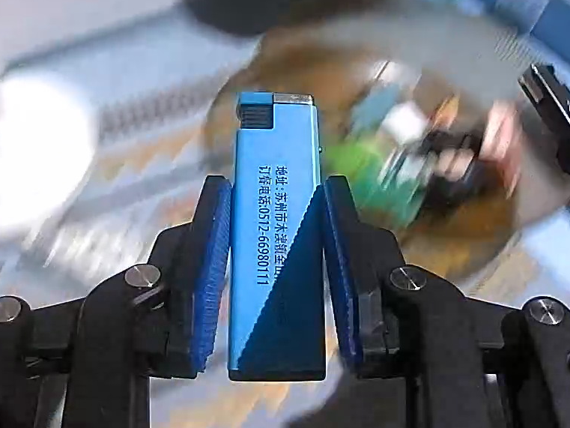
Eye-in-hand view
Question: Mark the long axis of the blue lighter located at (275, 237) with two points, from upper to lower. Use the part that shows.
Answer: (275, 91) and (275, 381)

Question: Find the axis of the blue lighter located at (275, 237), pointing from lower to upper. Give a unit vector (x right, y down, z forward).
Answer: x=-0.01, y=-0.93, z=0.37

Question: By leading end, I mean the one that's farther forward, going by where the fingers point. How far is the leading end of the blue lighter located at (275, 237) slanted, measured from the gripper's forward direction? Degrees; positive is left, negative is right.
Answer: -1

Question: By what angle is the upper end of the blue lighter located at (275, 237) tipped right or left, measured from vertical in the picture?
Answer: 0°

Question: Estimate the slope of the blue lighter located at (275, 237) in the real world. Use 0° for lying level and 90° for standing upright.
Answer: 11°

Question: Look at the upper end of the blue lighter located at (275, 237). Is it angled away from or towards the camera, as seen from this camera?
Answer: away

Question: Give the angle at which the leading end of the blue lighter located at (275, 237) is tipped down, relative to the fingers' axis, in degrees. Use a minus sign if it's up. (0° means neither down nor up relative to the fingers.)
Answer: -35

